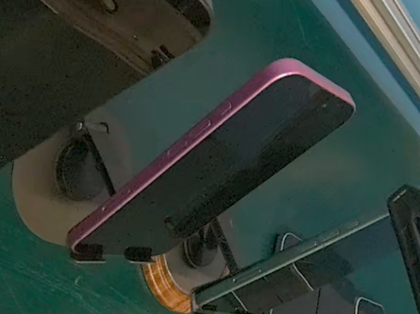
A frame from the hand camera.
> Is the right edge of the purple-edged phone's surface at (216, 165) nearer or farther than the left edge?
farther
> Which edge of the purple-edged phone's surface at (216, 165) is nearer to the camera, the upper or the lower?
upper
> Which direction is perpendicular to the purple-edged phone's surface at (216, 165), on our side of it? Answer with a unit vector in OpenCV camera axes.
[0.32, 0.83, -0.46]
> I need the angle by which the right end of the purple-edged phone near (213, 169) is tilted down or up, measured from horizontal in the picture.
up by 38 degrees
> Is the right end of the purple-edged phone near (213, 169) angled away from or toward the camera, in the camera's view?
toward
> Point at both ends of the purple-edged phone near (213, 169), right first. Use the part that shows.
(336, 75) and (82, 270)
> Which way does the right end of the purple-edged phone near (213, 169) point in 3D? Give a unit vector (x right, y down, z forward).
[0.72, -0.52, -0.45]
